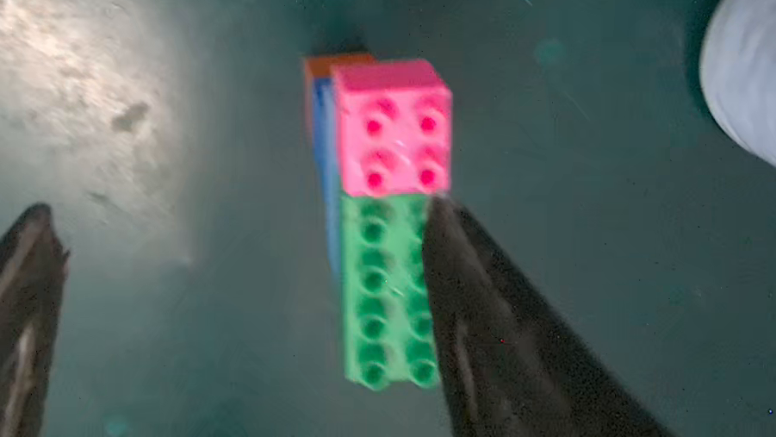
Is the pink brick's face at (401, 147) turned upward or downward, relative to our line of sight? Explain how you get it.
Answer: Normal (right, down, forward): x=0.32, y=0.45, z=-0.83
Result: down
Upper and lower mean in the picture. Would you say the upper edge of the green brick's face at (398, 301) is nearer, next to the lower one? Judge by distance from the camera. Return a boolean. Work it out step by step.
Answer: Normal (right, down, forward): x=0.23, y=0.45, z=-0.86
Result: true
